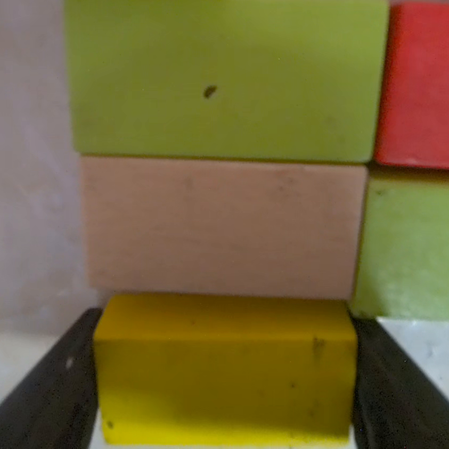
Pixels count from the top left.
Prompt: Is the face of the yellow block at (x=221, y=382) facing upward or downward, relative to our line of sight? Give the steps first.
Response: Normal (right, down, forward): x=-0.02, y=0.44, z=-0.90
Result: Down.

